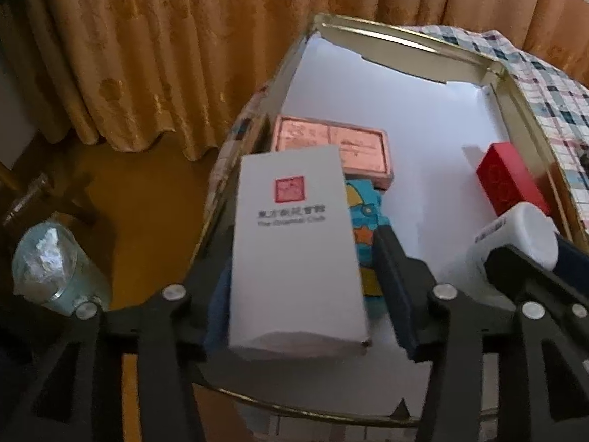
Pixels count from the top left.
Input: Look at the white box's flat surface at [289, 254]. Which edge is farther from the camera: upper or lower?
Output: The upper edge
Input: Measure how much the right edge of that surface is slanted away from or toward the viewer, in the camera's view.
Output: Toward the viewer by 7°
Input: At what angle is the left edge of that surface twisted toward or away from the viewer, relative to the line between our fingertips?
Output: Away from the viewer by 4°
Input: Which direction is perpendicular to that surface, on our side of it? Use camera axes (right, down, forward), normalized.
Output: [-0.10, -0.44, -0.89]
